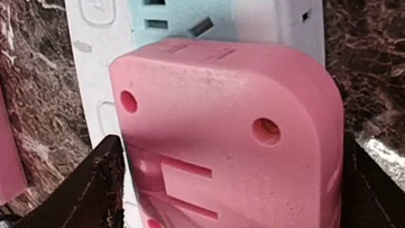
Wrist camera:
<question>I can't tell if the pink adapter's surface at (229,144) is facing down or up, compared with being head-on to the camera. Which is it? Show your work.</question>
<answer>Normal (right, down, forward): [-0.56, 0.42, -0.71]
Result: down</answer>
